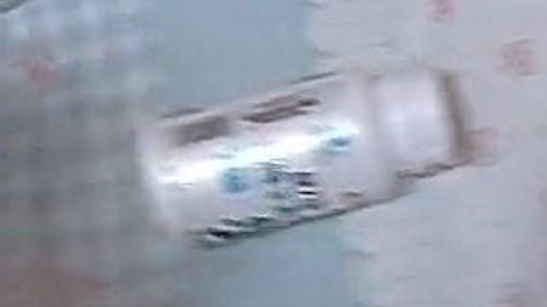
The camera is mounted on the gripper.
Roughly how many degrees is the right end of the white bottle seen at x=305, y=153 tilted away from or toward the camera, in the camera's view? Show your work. Ends: right x=464, y=109; left x=146, y=199
Axis, left to right (right, down, forward): (0.96, -0.27, -0.07)
Result: toward by 2 deg
